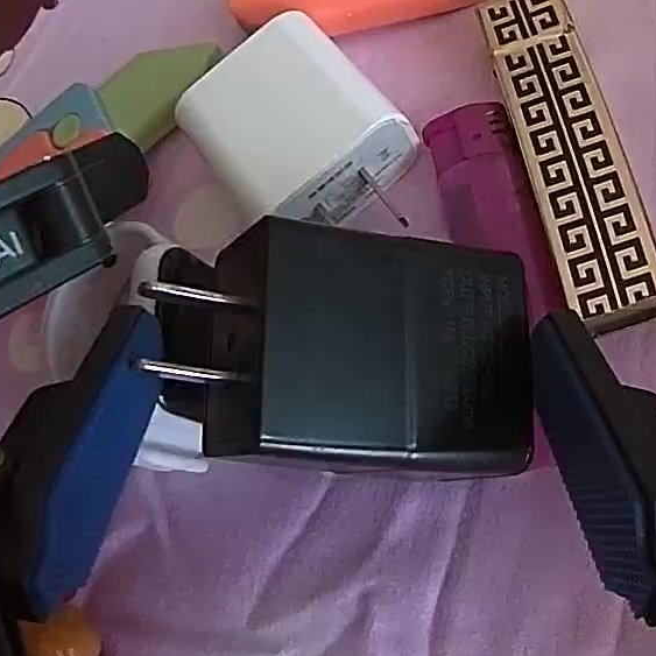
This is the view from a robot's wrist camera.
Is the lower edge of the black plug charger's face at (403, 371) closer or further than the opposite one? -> Closer.
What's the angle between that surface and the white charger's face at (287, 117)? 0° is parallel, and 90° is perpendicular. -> 38 degrees.
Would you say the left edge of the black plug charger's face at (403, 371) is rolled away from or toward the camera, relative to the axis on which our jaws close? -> Toward.
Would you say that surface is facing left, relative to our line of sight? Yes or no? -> No.
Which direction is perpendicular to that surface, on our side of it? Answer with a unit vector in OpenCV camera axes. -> x=0.34, y=-0.23, z=-0.91
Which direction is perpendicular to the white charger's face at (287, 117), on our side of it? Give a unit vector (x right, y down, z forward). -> x=-0.31, y=-0.18, z=-0.93
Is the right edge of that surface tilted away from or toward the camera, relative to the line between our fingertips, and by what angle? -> Toward by 18 degrees.
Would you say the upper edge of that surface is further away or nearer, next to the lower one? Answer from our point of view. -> Further away.
